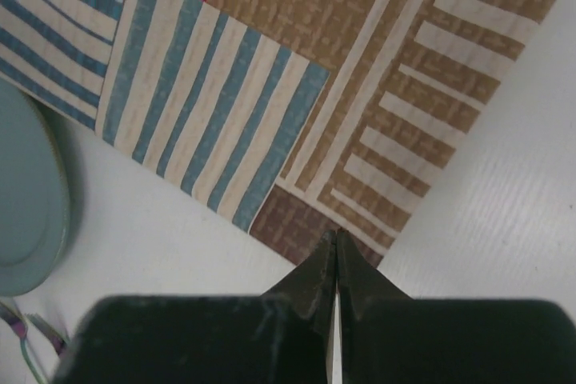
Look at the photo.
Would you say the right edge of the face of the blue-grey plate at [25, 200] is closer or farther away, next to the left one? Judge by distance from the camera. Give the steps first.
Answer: Normal (right, down, forward): x=-0.40, y=0.16, z=-0.90
Result: Closer.
